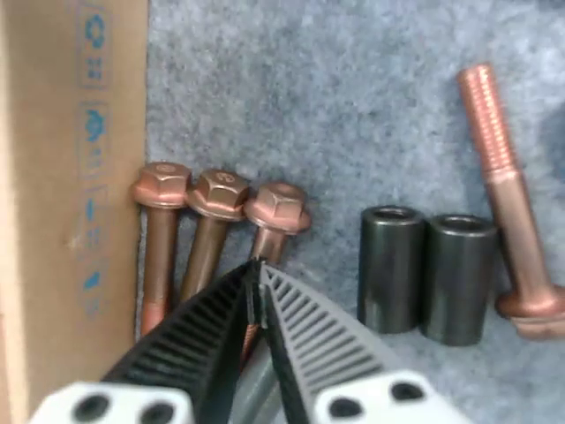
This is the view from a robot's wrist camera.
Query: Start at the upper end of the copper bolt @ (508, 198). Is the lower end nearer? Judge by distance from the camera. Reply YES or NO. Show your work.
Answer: Ends: lower (544, 339); upper (473, 66)
Axis, upper to lower (right, down, forward): (0.31, 0.95, 0.11)
Result: NO
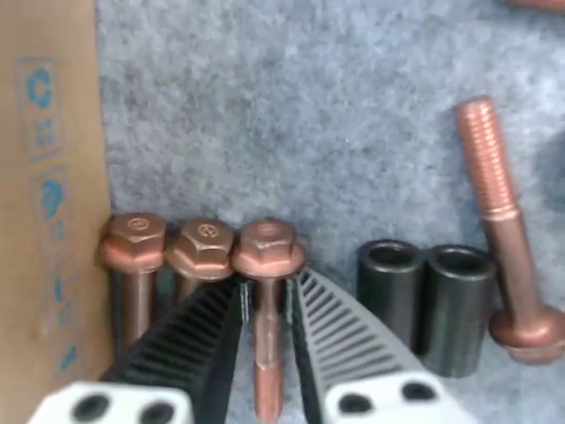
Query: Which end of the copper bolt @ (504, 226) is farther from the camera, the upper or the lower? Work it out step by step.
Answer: Ends: upper (473, 99); lower (536, 364)
Axis, lower to upper (right, down, forward): (-0.36, -0.89, -0.26)
Result: lower
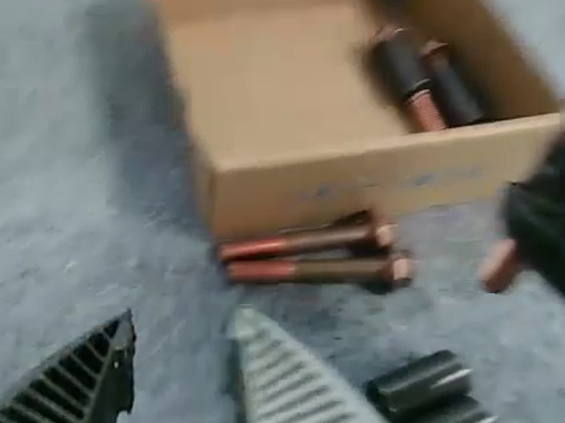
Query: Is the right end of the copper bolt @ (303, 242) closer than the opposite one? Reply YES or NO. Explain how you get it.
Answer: Ends: right (395, 229); left (218, 253)
Axis, left to right (right, down, forward): (0.97, -0.13, 0.19)
Result: NO
